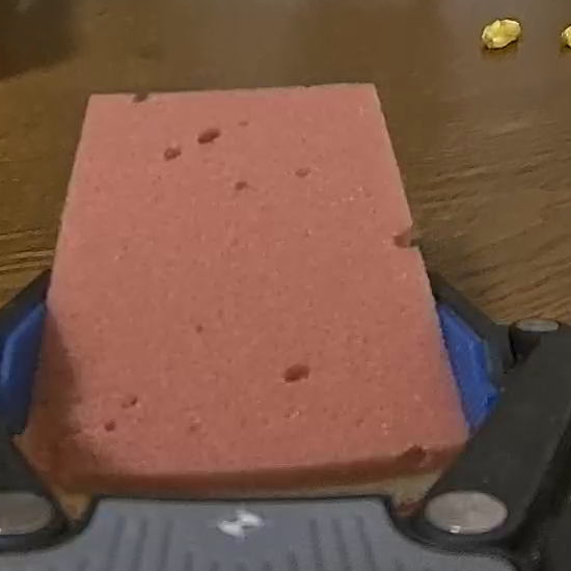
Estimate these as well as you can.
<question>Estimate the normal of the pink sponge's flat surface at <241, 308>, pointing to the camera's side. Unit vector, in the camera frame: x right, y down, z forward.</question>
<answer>x=0.01, y=-0.64, z=-0.77</answer>
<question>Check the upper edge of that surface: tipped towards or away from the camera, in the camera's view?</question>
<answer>Away</answer>
